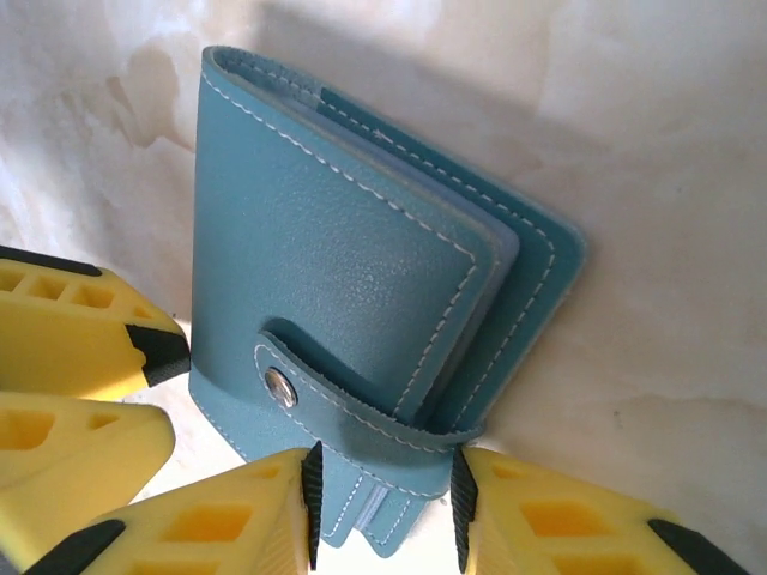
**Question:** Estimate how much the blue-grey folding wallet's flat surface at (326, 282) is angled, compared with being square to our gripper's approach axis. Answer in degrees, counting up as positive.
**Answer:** 1

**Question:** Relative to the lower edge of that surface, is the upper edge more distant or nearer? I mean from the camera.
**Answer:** nearer

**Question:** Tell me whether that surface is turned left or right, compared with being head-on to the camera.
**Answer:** left

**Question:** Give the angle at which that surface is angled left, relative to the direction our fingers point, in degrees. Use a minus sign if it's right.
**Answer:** 36

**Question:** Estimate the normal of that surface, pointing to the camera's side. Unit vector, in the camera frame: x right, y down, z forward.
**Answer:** x=-0.58, y=0.34, z=-0.74

